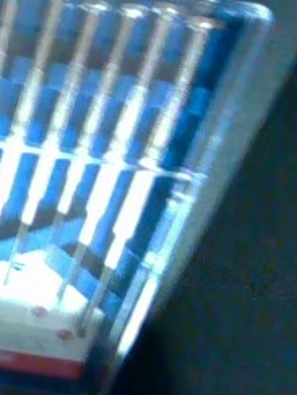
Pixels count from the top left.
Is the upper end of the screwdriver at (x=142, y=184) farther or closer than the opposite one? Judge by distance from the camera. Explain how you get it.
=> Ends: upper (x=208, y=17); lower (x=82, y=333)
Axis, lower to upper (right, down, forward): x=0.32, y=-0.92, z=-0.23
Result: closer
